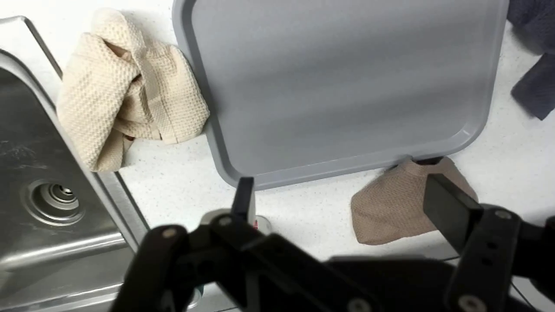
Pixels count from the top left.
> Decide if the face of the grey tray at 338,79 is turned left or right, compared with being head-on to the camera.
right
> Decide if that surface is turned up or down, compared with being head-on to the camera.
down
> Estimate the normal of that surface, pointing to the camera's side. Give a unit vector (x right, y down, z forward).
[0.10, 0.50, -0.86]
